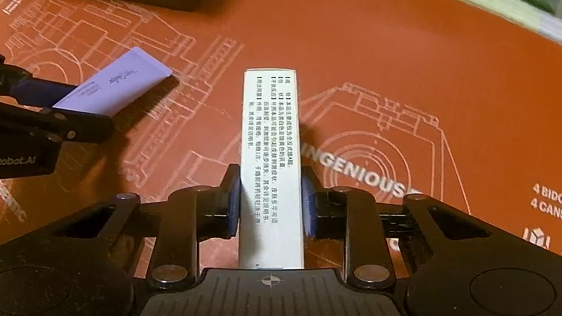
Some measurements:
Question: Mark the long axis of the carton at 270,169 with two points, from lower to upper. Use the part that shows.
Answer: 271,269 and 270,68

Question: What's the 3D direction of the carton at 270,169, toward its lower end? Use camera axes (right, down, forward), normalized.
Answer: x=0.02, y=0.92, z=-0.39

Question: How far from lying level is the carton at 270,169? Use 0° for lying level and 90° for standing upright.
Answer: 2 degrees

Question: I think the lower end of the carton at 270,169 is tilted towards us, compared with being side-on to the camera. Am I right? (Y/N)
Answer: Y

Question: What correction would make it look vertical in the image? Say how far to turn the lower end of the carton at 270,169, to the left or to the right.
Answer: Turn it 1 degree left

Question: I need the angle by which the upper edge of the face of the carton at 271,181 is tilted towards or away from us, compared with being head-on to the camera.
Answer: 19 degrees away

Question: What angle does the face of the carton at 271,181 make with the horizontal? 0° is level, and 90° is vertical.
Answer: 3 degrees

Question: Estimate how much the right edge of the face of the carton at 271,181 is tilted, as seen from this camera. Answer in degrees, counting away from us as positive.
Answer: -2

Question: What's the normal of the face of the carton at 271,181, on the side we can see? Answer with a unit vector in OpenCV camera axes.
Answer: x=-0.01, y=-0.39, z=-0.92

